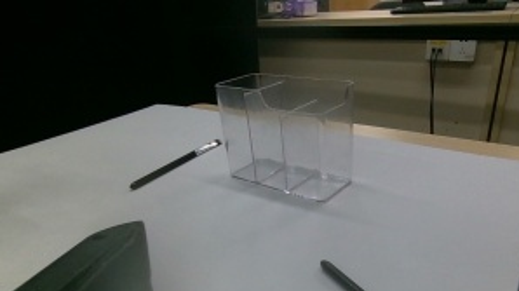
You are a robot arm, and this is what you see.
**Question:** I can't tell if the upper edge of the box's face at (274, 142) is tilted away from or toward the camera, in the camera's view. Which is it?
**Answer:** Toward

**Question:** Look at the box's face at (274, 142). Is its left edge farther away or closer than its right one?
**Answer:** Farther away

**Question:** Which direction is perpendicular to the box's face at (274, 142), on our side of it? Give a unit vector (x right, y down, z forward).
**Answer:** (-0.66, 0.34, -0.67)

